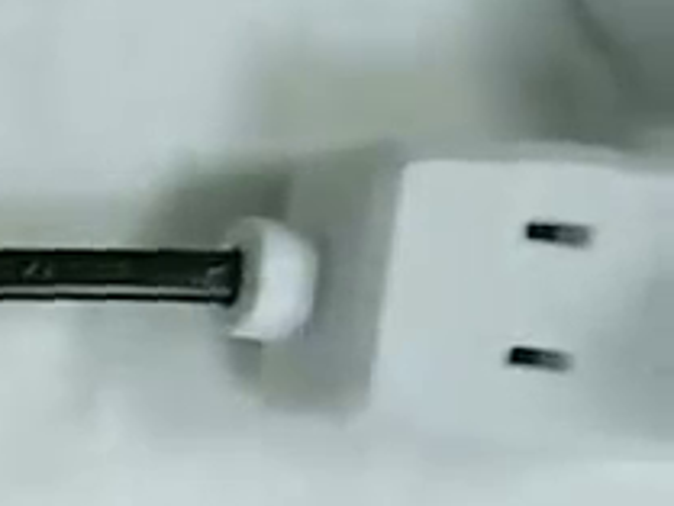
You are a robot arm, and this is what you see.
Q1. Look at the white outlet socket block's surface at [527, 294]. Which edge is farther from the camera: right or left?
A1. Right.

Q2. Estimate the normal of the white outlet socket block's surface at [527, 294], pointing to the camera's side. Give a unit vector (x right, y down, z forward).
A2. (0.50, -0.01, -0.87)

